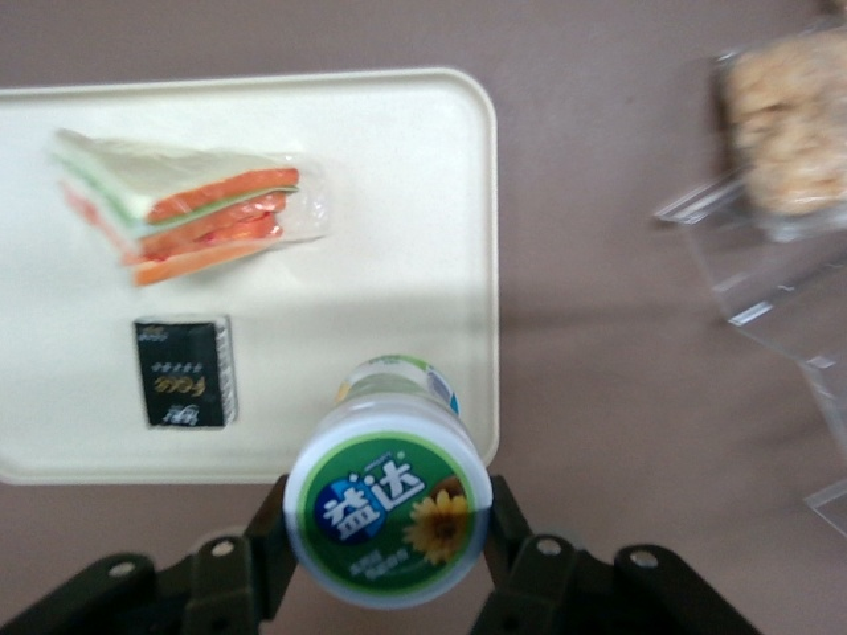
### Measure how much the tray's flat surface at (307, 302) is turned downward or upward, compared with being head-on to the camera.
down by 11 degrees

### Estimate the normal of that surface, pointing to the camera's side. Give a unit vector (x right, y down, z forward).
[-0.05, 0.21, -0.98]

